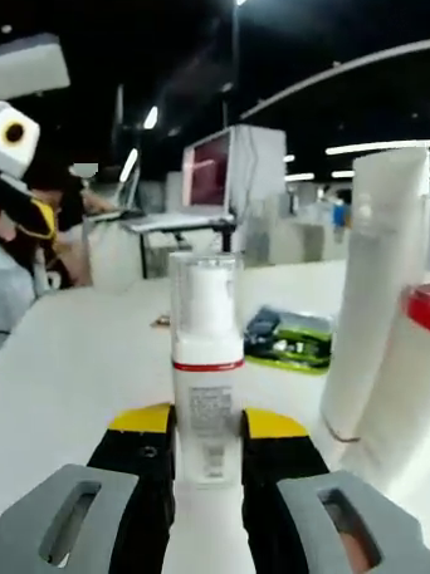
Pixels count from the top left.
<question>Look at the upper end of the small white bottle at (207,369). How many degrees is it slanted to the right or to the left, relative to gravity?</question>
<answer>0°.</answer>
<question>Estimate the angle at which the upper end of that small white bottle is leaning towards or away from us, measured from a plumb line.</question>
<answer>Away by 10°.</answer>
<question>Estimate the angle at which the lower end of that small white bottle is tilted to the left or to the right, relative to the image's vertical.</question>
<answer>Right by 1°.</answer>
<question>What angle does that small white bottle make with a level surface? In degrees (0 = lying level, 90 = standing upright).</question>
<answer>80°.</answer>
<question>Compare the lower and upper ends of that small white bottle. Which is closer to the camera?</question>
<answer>Upper.</answer>
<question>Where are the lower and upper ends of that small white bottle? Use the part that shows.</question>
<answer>(210,485) and (205,252)</answer>
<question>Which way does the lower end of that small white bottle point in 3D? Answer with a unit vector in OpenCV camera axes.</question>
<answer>x=0.01, y=0.99, z=0.13</answer>
